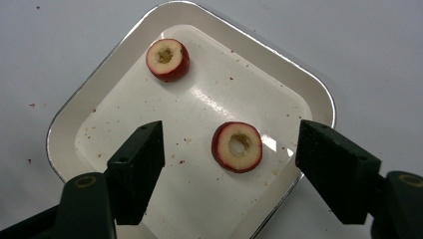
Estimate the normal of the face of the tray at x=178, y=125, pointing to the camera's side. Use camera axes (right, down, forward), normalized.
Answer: x=-0.18, y=-0.23, z=-0.96
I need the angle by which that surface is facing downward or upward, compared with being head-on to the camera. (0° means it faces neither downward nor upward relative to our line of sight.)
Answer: 12° up
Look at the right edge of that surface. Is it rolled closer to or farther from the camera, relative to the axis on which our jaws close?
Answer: Closer
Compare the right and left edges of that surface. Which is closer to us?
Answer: Right
